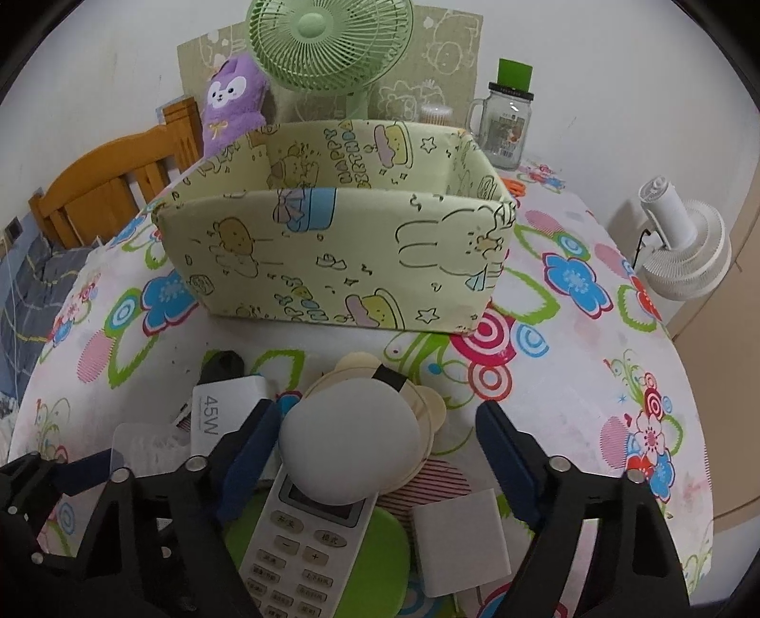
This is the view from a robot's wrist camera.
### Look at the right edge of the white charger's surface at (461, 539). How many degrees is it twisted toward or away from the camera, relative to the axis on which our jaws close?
1 degree toward the camera

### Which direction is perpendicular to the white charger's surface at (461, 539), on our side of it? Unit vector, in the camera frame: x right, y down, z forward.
(-0.01, -0.67, -0.75)

